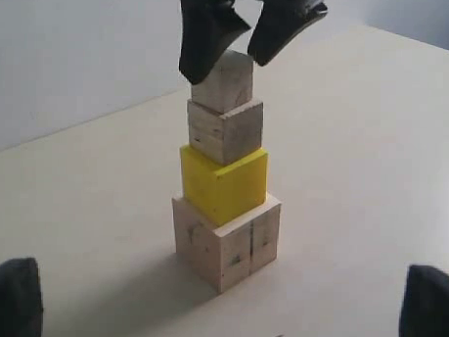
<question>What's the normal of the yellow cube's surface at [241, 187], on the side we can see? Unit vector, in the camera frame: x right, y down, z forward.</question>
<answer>(0.60, 0.45, -0.66)</answer>
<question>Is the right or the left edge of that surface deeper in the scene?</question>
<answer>Right</answer>
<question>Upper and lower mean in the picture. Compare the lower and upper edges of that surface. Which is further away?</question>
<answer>Lower</answer>
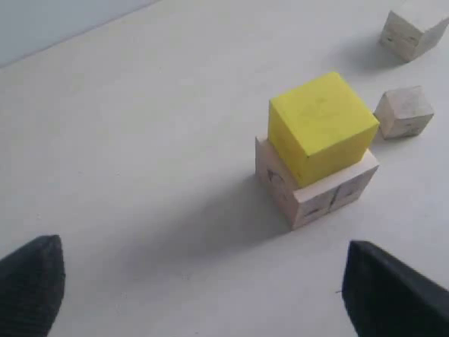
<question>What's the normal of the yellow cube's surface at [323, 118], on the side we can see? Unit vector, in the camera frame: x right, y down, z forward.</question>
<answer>(-0.09, -0.45, -0.89)</answer>
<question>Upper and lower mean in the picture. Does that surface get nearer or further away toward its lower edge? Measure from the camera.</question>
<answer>Nearer</answer>
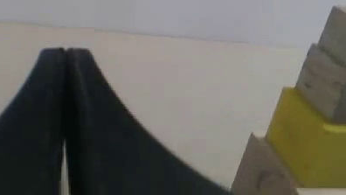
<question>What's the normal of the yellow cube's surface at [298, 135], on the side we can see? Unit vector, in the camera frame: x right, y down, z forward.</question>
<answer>(-0.91, -0.03, -0.41)</answer>
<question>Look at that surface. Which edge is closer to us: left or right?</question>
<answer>Right</answer>
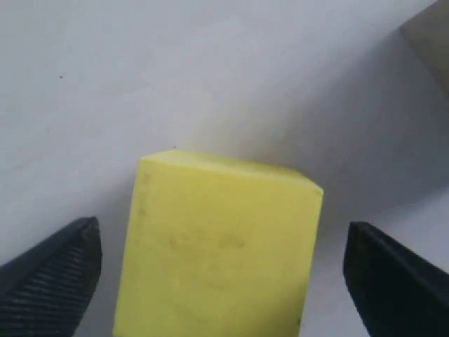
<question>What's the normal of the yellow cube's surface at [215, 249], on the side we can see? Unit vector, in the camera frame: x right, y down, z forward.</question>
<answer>(-0.04, 0.08, -1.00)</answer>
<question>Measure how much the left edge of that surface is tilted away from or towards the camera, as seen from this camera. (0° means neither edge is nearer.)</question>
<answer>4 degrees away</answer>
